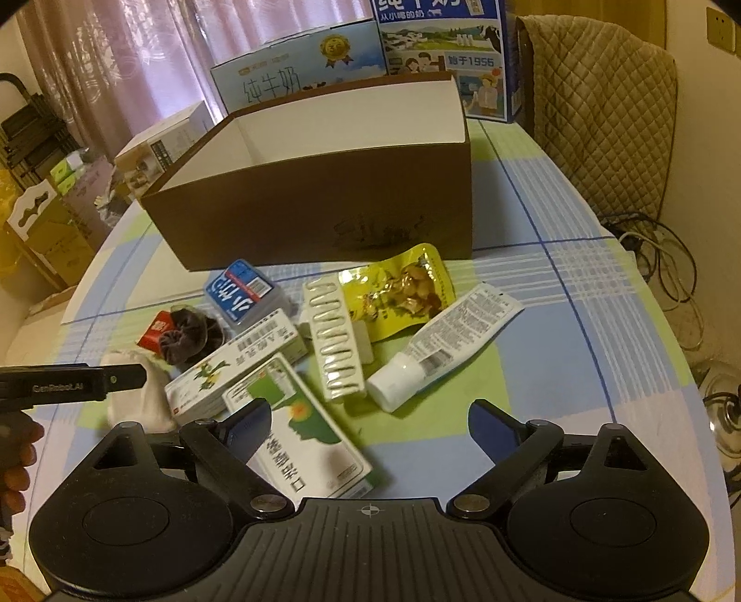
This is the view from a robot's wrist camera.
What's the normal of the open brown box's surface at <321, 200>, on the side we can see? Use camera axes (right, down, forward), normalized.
(-0.16, 0.78, -0.61)
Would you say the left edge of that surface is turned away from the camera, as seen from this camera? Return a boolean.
True
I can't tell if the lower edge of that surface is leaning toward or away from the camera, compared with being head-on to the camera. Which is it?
Away.
